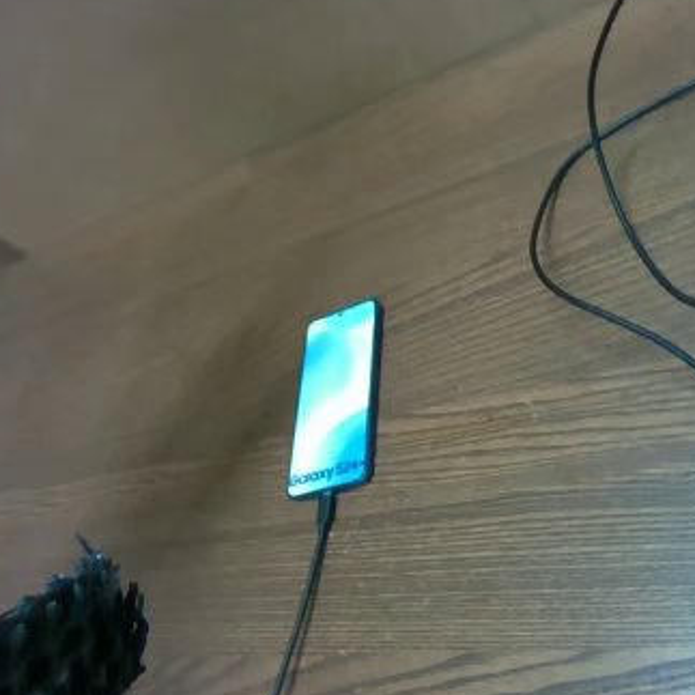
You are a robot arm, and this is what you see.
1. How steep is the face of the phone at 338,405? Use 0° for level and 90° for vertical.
1°
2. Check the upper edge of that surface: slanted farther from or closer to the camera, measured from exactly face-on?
farther from the camera
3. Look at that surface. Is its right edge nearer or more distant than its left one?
nearer
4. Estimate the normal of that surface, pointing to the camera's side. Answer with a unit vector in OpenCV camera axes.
[-0.63, -0.44, -0.64]
